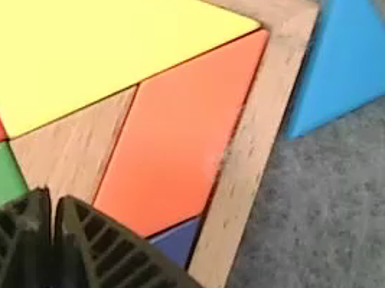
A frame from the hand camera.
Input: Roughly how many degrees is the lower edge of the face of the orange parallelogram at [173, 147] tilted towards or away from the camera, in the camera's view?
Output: 3 deg towards
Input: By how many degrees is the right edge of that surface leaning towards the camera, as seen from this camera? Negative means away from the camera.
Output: -5
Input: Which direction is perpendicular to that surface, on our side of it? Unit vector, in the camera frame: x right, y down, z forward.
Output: (0.12, -0.05, -0.99)
